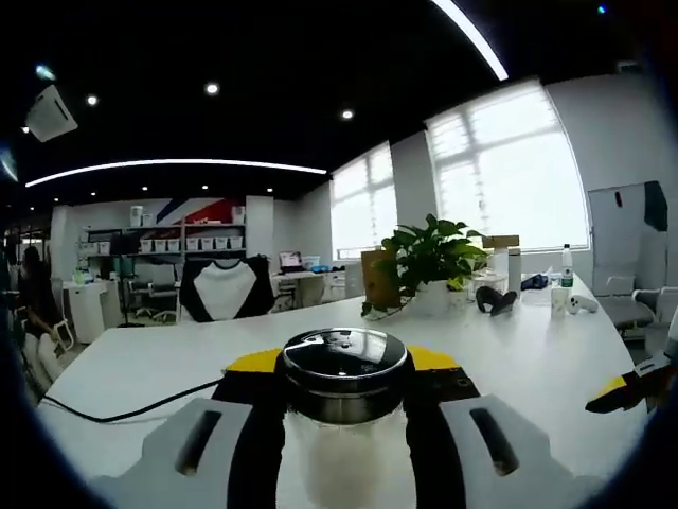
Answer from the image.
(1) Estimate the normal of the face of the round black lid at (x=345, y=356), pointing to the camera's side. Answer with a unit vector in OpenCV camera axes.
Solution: [-0.02, -1.00, -0.09]
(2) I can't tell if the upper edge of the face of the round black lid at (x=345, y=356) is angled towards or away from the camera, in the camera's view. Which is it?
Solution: away
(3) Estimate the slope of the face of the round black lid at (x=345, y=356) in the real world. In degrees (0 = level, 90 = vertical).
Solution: 6 degrees
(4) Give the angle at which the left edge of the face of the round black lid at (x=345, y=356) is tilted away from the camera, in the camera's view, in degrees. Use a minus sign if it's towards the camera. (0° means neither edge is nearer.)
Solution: 2
